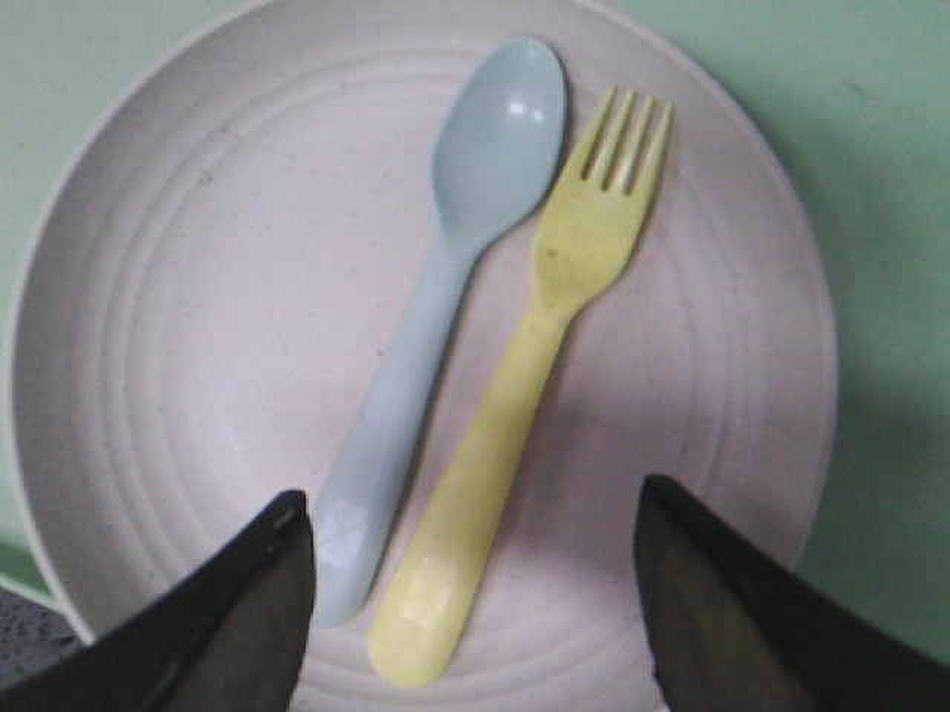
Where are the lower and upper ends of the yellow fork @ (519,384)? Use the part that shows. (392,682) and (644,95)
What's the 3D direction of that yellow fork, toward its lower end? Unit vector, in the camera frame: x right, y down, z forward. [-0.40, 0.92, -0.01]
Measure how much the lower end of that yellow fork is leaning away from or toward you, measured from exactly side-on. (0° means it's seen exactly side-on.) 0°
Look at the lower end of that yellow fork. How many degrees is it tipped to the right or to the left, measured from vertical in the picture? 23° left
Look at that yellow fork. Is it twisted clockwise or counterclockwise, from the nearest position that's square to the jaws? CW
